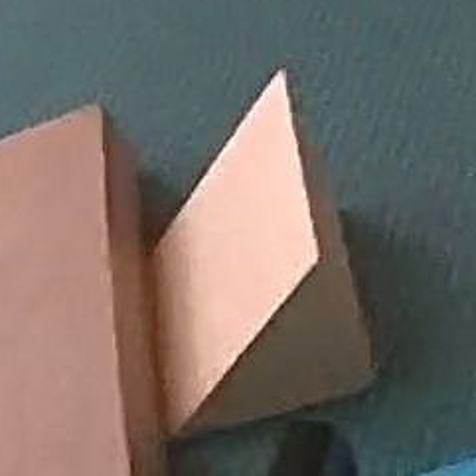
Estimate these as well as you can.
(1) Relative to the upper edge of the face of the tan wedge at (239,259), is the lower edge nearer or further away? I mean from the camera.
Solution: Nearer
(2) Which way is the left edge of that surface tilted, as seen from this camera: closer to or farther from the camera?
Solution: Farther
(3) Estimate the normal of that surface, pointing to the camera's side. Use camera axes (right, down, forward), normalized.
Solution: [-0.79, -0.28, -0.55]
